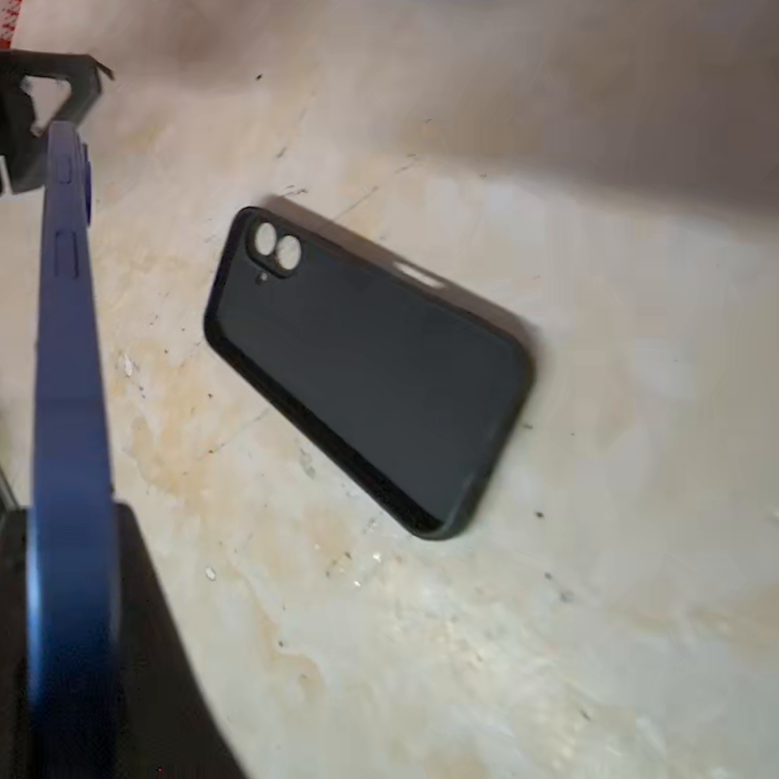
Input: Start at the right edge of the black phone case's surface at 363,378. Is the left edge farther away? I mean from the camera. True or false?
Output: True.
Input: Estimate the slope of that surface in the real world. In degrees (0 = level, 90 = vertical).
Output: 1°.
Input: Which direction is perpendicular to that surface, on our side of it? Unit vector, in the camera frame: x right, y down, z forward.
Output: [-0.61, -0.04, -0.79]
